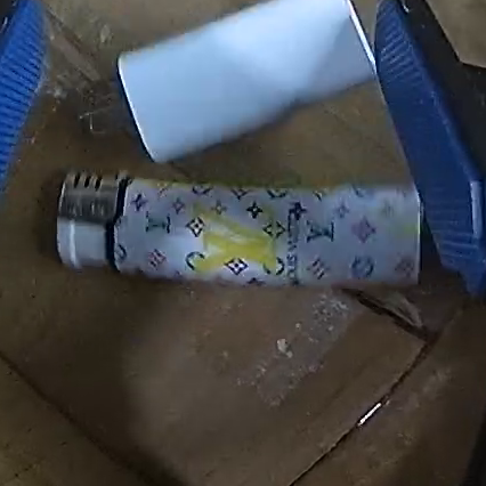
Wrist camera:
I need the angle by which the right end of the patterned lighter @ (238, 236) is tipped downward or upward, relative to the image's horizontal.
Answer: down by 4°
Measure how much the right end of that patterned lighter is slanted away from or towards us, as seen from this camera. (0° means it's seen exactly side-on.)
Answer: towards by 11°
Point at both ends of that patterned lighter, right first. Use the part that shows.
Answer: (420, 240) and (57, 214)
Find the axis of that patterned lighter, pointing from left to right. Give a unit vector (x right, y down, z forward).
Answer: (0.98, 0.08, -0.18)
